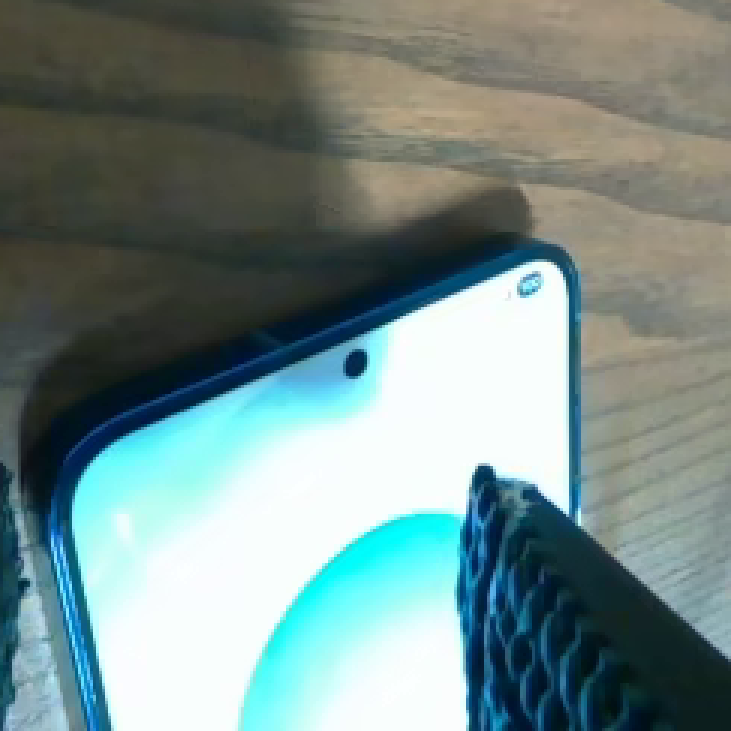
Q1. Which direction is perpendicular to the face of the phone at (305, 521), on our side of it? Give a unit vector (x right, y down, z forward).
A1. x=0.63, y=0.33, z=-0.71

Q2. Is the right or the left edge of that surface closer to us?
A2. the left edge

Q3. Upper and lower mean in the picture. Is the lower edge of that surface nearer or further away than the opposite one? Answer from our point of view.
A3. further away

